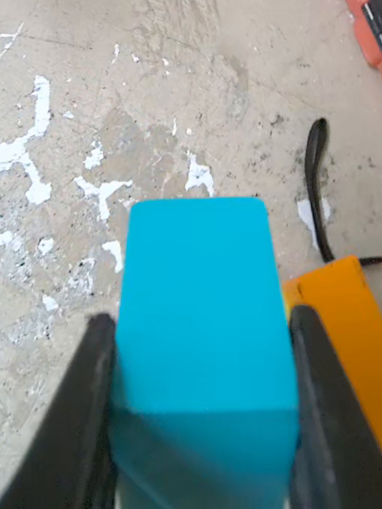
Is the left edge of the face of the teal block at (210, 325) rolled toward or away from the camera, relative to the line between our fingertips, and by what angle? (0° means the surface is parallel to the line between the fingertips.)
1 deg away from the camera

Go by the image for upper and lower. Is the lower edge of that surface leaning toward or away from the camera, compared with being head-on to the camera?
Toward the camera

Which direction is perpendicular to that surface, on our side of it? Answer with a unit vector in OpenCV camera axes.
[-0.01, -0.66, -0.75]

